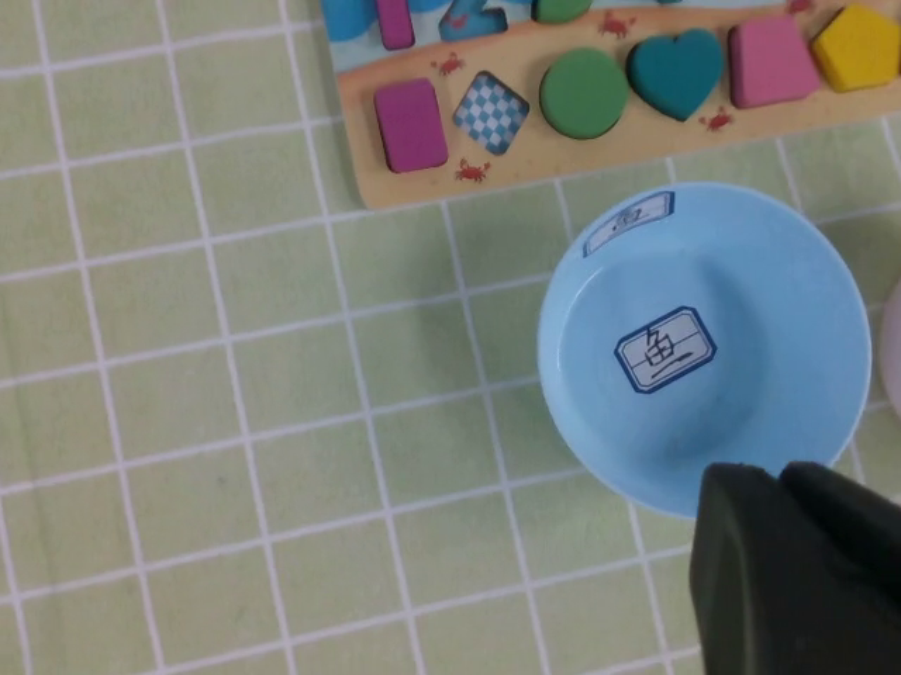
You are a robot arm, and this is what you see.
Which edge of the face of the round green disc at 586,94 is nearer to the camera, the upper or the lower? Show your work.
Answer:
Normal (right, down, forward): [0.03, -0.10, -0.99]
Result: Lower
